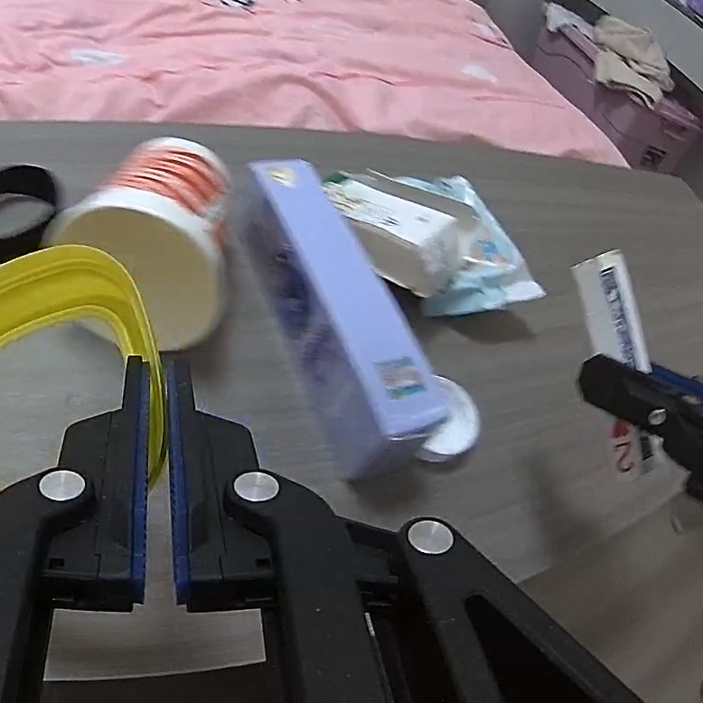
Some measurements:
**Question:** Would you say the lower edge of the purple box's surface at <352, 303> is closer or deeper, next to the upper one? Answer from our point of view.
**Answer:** Closer.

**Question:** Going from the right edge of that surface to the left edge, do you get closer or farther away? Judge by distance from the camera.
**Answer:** Closer.

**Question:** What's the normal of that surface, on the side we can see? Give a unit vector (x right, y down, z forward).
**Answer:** (0.35, -0.55, -0.76)

